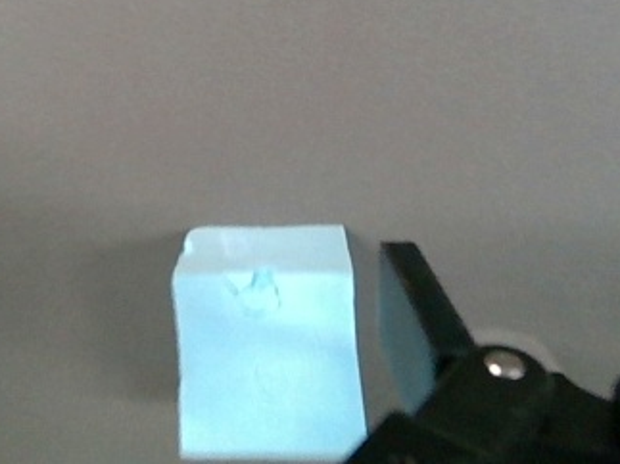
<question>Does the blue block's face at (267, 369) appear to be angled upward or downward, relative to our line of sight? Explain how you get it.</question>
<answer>Normal (right, down, forward): (0.11, 0.19, -0.98)
Result: Downward</answer>
